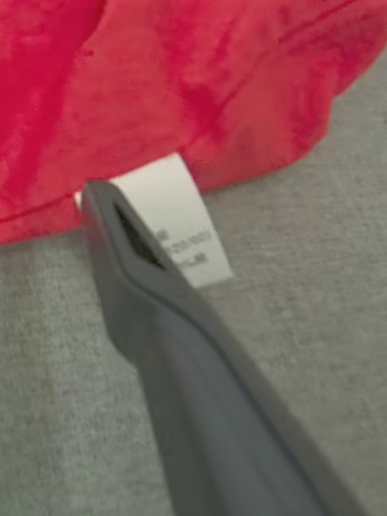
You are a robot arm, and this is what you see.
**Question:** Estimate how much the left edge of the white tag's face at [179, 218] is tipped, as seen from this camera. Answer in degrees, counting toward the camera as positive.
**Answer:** 9

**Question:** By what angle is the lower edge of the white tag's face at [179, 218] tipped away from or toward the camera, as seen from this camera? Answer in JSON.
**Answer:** {"direction": "away", "degrees": 10}

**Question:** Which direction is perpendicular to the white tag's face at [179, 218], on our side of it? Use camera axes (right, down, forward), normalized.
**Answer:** (0.17, 0.23, -0.96)

